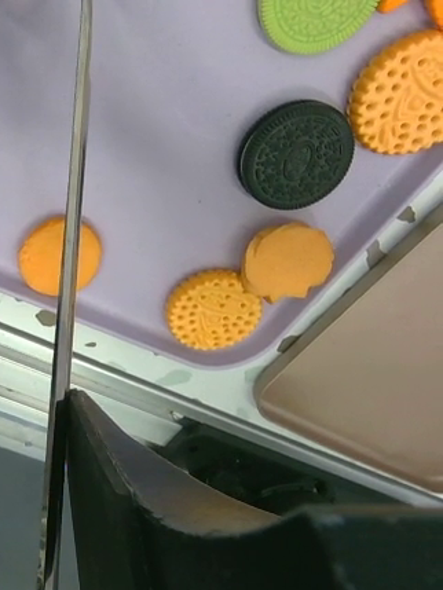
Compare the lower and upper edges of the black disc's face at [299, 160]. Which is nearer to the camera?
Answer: upper
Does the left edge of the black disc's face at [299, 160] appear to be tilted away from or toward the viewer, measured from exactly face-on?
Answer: toward
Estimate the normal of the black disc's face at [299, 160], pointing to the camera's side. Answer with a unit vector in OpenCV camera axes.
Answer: x=0.25, y=0.50, z=-0.83
